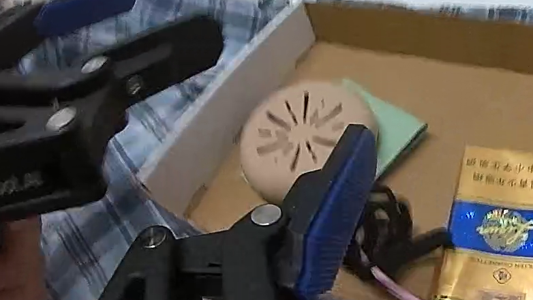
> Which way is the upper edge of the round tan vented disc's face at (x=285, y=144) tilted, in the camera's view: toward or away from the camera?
Away from the camera
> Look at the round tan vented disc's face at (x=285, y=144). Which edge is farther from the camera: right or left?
The left edge
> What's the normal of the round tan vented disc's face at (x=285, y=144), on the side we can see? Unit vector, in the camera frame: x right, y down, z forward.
(-0.42, -0.59, -0.69)
